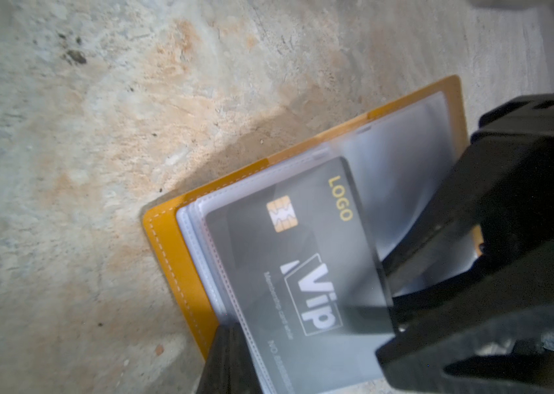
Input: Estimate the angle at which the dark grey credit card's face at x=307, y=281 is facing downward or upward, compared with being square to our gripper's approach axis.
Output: 19 degrees upward
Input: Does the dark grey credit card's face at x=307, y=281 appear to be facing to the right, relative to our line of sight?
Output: yes
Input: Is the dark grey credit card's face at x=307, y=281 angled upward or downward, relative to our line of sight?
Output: downward
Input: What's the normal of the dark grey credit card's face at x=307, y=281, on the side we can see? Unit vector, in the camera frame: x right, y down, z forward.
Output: [0.16, 0.09, -0.98]
